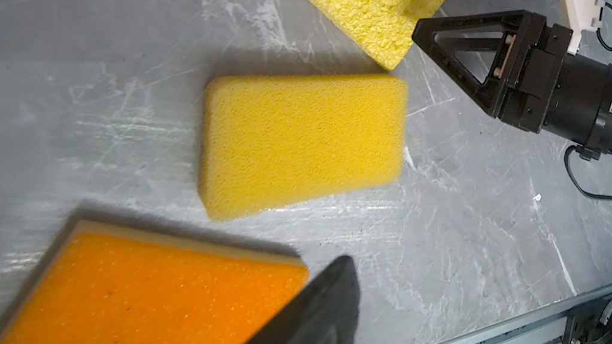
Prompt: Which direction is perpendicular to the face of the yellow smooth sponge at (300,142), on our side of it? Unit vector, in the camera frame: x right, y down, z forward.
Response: x=0.32, y=0.28, z=-0.91

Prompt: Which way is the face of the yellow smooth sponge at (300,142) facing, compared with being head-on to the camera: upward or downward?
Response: Downward.

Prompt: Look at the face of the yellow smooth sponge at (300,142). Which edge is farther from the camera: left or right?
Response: The right edge.

